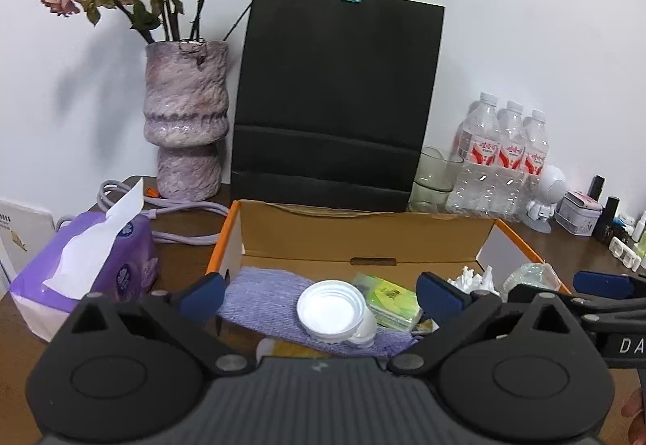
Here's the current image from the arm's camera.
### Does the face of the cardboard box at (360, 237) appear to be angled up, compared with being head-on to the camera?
no

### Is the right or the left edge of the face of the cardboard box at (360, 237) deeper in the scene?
the right edge

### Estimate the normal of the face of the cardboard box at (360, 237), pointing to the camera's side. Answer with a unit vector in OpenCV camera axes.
(0.09, 0.50, -0.86)

